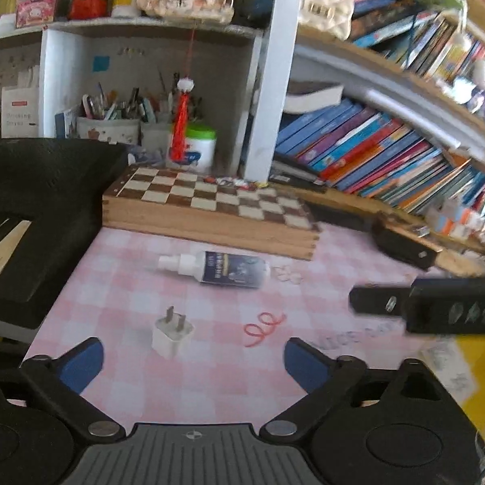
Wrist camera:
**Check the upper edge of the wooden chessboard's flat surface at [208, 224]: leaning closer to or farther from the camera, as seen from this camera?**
closer to the camera

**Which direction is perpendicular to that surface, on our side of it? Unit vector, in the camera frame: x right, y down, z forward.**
[0.08, 0.40, -0.91]

